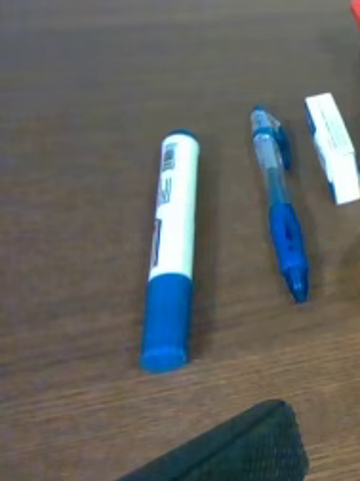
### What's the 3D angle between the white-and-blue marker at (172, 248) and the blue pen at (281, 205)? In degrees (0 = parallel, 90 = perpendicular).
5°

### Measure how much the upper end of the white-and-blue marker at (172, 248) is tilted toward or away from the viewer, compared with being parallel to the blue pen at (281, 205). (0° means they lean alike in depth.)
4° toward

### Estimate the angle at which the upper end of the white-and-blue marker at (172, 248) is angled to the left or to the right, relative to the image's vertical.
5° right

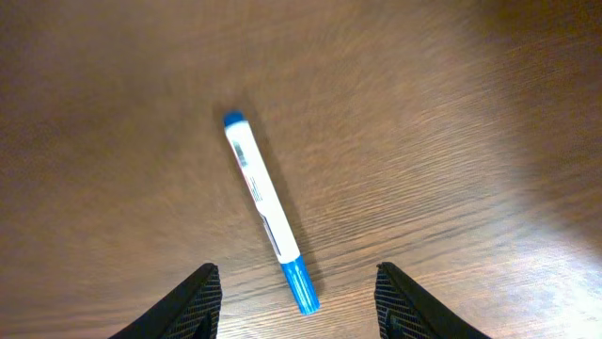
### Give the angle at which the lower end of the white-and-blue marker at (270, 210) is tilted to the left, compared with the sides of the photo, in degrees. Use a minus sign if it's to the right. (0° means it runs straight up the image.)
-22

